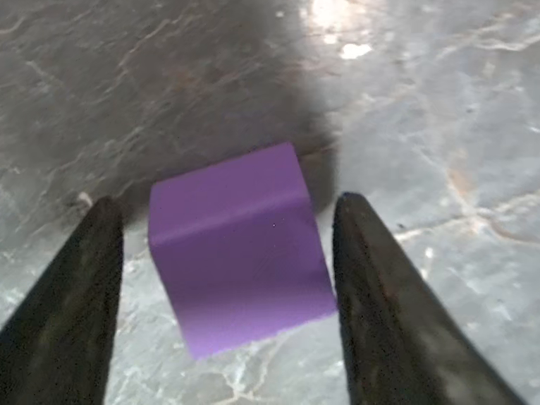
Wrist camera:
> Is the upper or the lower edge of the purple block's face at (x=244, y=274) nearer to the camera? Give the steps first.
Normal (right, down, forward): x=0.12, y=0.61, z=-0.78
Result: the upper edge
